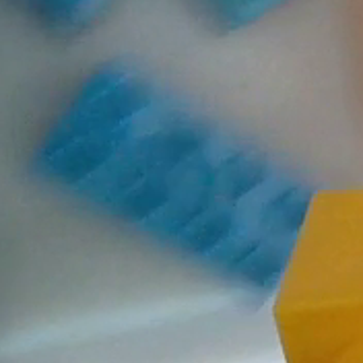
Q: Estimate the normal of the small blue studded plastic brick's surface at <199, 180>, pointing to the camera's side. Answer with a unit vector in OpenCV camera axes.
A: x=0.16, y=0.04, z=-0.99
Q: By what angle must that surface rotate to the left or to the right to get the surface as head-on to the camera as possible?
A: turn it left by 11°
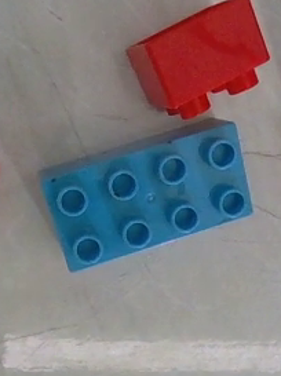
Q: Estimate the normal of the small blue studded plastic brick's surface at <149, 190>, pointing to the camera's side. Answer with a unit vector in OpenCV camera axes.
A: x=0.21, y=0.13, z=-0.97
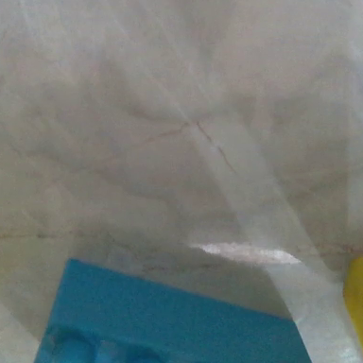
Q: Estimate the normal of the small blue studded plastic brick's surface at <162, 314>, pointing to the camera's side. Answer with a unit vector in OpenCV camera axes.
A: x=0.35, y=-0.81, z=-0.47
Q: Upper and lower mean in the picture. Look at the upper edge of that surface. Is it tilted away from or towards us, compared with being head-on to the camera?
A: away
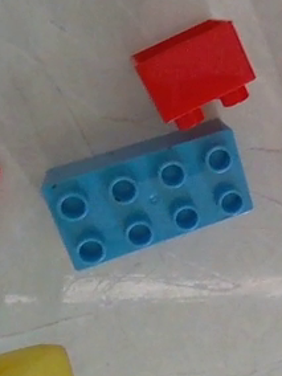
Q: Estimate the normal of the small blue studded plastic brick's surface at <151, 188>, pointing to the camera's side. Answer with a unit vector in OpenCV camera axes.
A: x=0.07, y=0.28, z=-0.96
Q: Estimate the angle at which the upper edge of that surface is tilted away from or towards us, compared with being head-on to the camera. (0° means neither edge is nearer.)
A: towards by 17°
